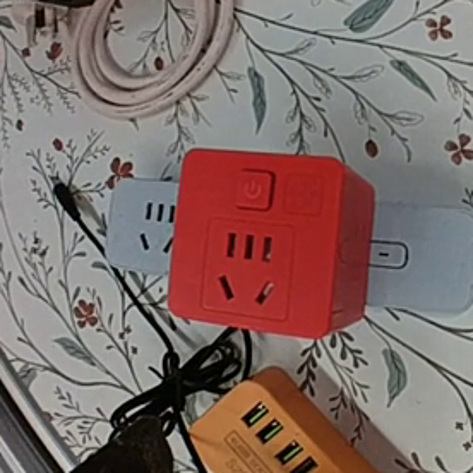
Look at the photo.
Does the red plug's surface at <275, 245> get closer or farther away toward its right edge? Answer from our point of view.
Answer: closer
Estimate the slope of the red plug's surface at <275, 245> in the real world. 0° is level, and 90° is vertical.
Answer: 1 degree
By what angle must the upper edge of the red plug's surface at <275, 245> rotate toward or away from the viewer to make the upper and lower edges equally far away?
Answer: turn it 2 degrees toward the viewer
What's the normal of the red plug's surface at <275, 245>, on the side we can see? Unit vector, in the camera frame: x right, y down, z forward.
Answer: (-0.39, -0.05, -0.92)
